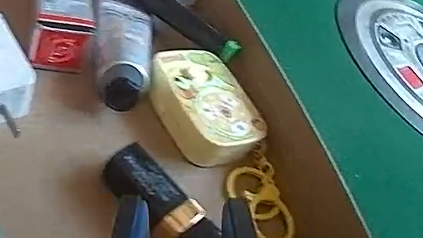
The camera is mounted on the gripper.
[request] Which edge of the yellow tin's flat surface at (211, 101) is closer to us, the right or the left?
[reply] Left
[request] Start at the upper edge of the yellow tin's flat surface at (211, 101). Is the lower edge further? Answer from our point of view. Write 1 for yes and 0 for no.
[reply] 0
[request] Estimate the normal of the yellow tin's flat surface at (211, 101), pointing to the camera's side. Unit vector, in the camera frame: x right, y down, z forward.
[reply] x=0.45, y=-0.63, z=-0.63
